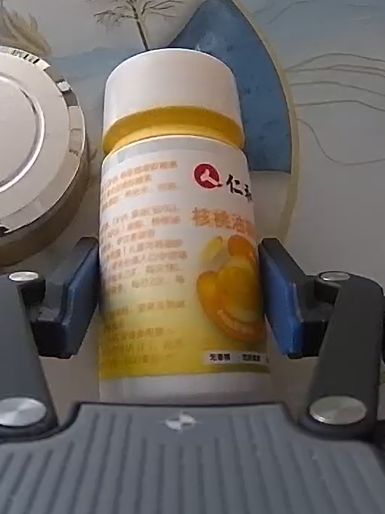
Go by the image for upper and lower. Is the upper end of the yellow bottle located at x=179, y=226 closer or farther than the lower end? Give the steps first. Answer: Ends: upper x=173, y=48; lower x=185, y=403
Axis, lower to upper (right, down, forward): x=-0.04, y=-0.92, z=0.38
Result: Farther
